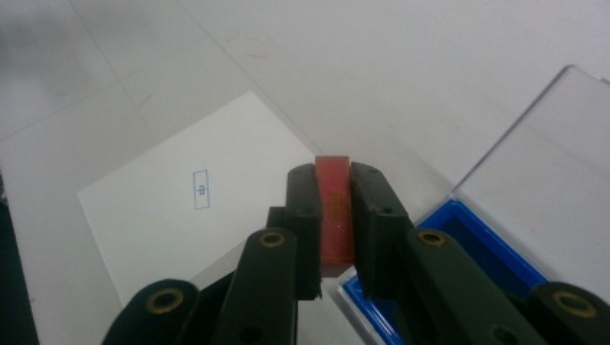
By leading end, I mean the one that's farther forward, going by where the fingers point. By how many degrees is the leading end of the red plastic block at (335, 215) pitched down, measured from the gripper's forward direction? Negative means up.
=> -43
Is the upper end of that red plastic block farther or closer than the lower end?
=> Farther.
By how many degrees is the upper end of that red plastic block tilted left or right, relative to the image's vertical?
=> Left by 3°.
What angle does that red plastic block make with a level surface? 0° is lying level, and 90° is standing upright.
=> 1°.
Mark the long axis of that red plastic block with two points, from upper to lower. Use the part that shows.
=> (332, 156) and (339, 276)
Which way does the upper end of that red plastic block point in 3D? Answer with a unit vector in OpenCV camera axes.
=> x=-0.01, y=-0.87, z=0.49
